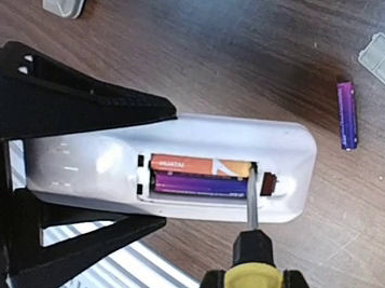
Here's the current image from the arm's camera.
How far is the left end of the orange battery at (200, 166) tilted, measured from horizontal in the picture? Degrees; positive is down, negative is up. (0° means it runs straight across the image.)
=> -5
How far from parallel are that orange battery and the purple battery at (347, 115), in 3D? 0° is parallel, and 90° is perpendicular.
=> 77 deg
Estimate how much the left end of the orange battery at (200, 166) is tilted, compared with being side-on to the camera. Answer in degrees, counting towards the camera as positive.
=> 7
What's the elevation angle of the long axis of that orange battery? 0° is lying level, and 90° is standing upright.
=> 33 deg
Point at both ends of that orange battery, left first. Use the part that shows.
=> (151, 161) and (250, 170)
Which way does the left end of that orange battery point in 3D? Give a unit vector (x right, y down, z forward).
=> x=-0.99, y=-0.09, z=-0.09
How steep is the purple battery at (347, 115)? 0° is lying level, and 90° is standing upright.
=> 2 deg
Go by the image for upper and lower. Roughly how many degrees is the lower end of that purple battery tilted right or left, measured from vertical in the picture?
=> 5 deg right
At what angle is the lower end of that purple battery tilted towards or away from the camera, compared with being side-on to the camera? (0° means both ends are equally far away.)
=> 7 deg away from the camera
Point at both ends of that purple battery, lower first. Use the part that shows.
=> (350, 149) and (344, 81)
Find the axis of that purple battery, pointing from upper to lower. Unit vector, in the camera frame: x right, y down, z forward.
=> x=0.12, y=0.98, z=0.16
